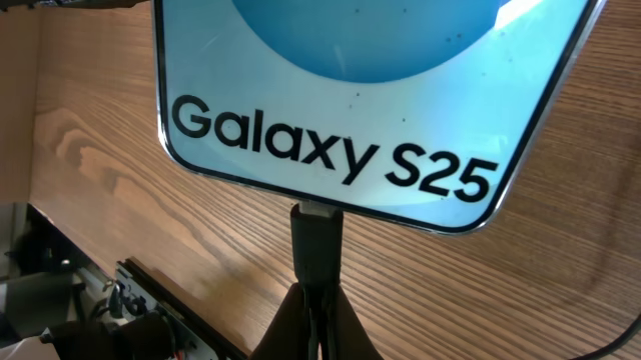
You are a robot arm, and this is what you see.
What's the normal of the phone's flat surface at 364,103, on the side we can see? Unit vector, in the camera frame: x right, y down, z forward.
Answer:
x=-0.18, y=0.35, z=-0.92
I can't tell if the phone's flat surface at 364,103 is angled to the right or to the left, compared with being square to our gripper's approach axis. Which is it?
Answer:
Left
